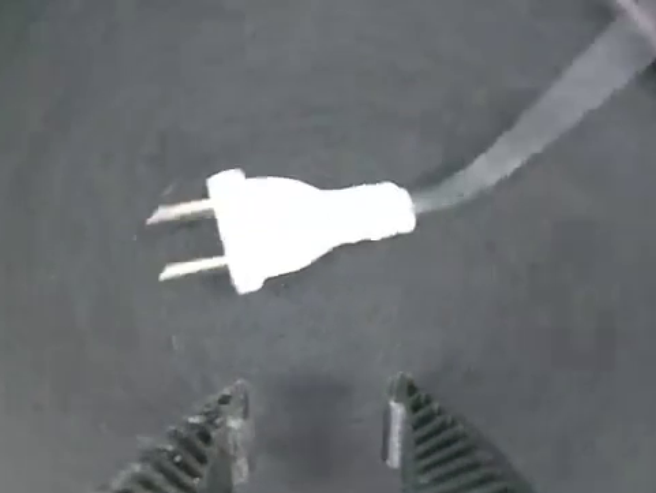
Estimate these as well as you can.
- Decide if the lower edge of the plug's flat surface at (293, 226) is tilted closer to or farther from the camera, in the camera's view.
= farther
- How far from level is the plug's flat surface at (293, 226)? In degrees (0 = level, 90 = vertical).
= 3°
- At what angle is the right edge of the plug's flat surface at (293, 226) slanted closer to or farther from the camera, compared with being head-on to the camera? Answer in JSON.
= {"direction": "farther", "degrees": 1}
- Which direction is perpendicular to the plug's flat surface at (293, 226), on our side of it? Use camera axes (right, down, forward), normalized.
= (0.07, 0.30, -0.95)
